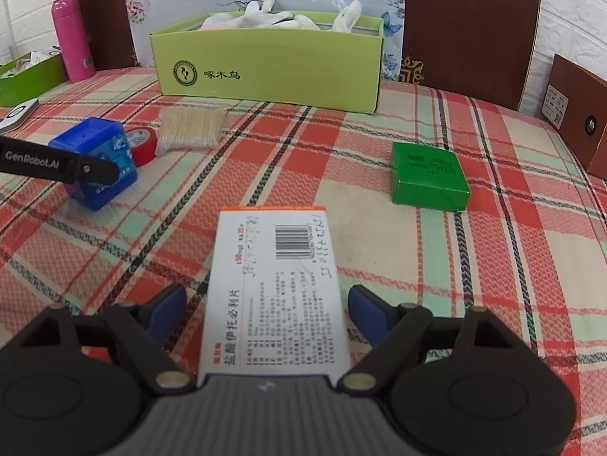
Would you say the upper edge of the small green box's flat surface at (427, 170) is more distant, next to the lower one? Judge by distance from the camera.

yes

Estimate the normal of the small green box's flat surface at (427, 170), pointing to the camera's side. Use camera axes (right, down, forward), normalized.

x=0.04, y=-0.68, z=-0.73

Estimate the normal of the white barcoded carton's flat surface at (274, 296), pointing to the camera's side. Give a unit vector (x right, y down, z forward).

x=0.05, y=-0.70, z=-0.71

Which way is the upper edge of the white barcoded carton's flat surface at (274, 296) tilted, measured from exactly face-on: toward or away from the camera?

away

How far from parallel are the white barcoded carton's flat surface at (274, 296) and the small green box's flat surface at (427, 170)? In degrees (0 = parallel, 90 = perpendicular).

2 degrees

